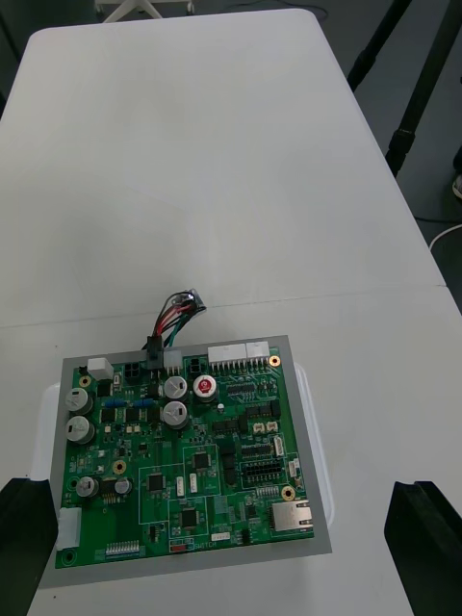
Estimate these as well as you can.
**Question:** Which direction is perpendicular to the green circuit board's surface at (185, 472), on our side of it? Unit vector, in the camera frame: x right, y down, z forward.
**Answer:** [-0.01, -0.48, -0.88]

